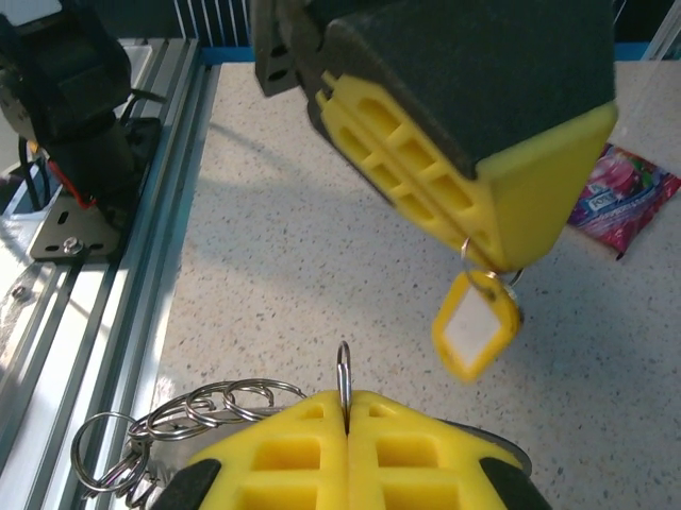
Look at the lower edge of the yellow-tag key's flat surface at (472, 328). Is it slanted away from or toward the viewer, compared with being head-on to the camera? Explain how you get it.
Normal (right, down, forward): (-0.90, 0.18, -0.39)
Result: away from the viewer
